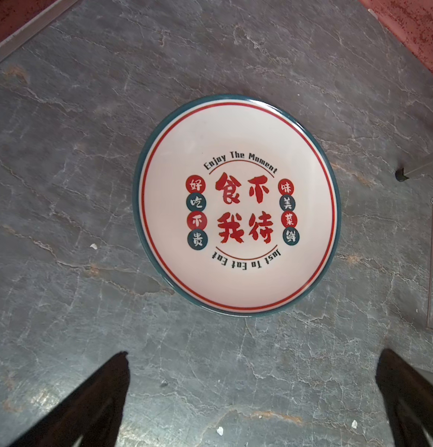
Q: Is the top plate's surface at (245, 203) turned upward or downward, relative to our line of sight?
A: up
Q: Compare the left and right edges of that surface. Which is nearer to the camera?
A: left
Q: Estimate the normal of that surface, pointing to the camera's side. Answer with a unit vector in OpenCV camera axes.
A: [0.17, -0.19, -0.97]
